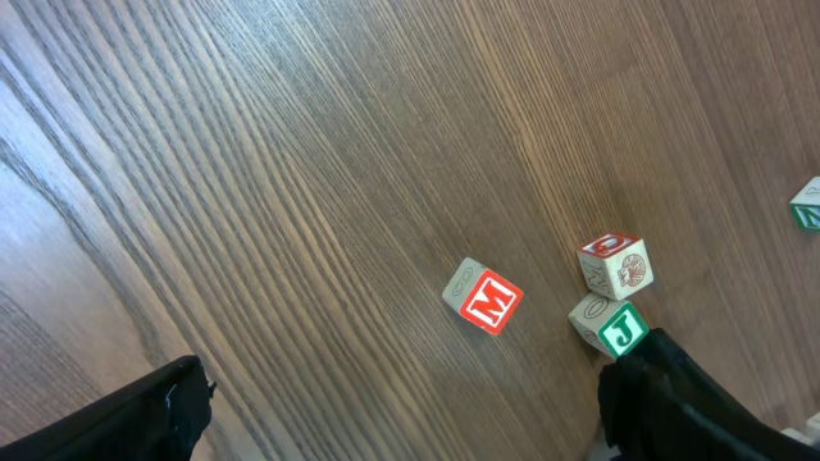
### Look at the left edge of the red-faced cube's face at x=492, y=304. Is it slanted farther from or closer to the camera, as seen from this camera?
Closer to the camera

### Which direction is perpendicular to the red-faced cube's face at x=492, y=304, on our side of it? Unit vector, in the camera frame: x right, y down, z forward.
[0.23, 0.16, -0.96]

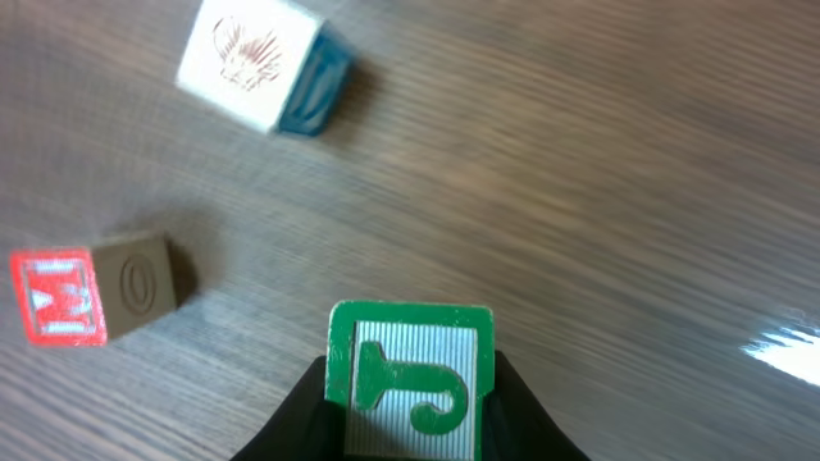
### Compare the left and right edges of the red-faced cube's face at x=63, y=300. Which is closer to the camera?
The right edge

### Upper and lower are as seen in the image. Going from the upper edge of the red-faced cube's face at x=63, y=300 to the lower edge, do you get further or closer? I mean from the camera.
Further

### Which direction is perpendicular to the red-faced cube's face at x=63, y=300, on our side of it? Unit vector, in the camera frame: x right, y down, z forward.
[-0.15, 0.17, -0.97]

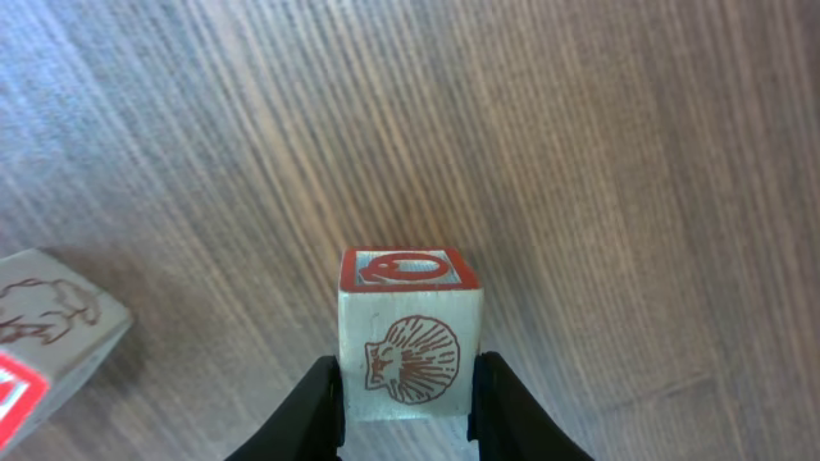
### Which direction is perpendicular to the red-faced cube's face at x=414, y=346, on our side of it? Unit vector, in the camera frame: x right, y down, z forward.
[0.07, 0.19, -0.98]

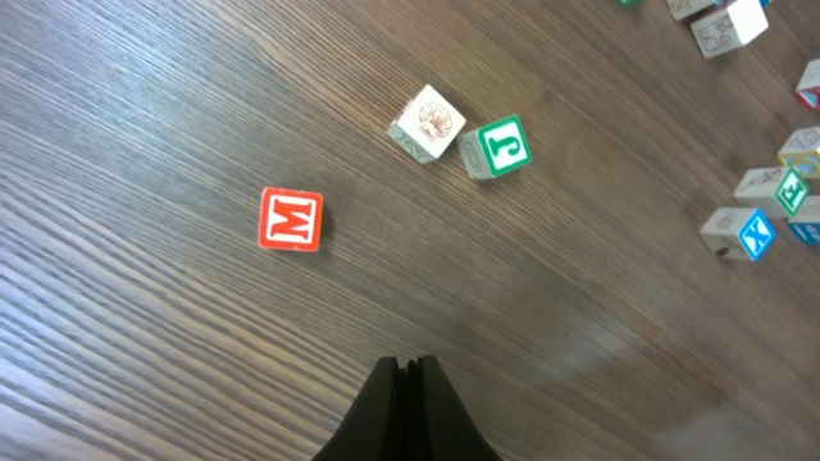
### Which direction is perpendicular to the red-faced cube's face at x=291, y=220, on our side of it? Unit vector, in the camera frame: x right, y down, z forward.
[0.28, 0.06, -0.96]

